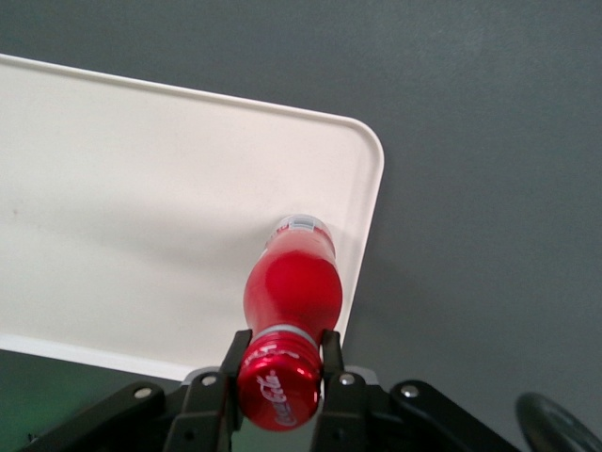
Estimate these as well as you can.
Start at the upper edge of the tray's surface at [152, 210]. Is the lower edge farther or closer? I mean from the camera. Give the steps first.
Normal (right, down, forward): [-0.03, 0.24, -0.97]
Result: farther
